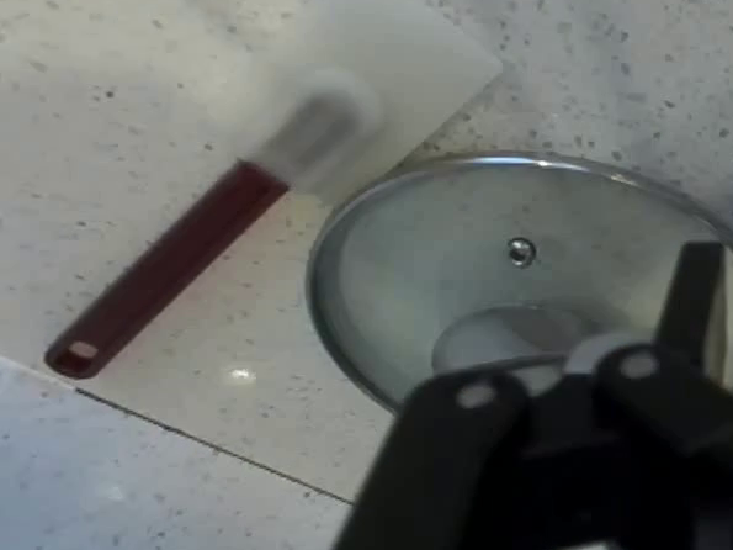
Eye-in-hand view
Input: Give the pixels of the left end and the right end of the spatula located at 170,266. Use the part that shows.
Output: 58,373 and 268,171
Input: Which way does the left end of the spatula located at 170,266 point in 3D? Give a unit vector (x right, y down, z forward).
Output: x=-0.50, y=0.44, z=0.74
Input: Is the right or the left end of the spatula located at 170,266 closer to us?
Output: right
